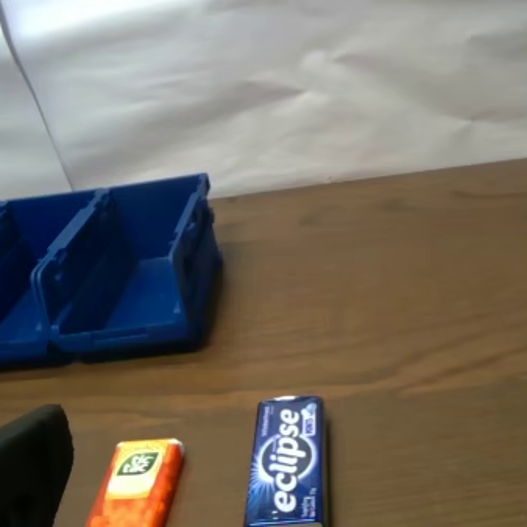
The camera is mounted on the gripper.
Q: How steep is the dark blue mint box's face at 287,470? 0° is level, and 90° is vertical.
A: 2°
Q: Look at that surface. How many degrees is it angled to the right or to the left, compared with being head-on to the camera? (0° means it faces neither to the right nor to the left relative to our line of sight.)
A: 10° to the left
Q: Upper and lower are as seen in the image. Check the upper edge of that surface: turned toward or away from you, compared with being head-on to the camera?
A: away from me
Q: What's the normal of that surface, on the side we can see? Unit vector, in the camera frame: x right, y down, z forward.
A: (-0.17, -0.82, -0.55)
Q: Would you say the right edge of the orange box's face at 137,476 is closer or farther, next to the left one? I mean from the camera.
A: closer
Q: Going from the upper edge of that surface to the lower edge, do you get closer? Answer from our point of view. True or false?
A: true
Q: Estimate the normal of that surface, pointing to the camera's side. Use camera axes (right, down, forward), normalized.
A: (-0.15, -0.84, -0.53)
